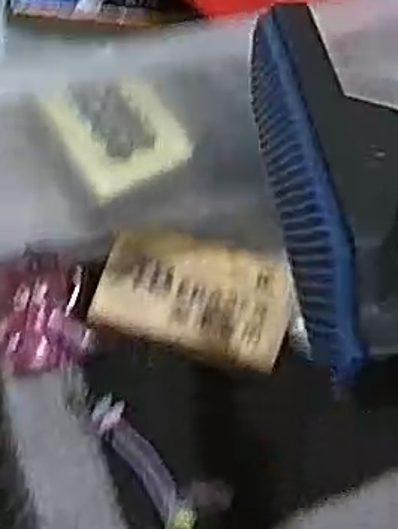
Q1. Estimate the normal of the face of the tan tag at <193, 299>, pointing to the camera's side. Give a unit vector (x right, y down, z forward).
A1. (0.15, -0.38, -0.91)

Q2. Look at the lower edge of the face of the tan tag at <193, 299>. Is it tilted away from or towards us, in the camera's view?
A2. Towards

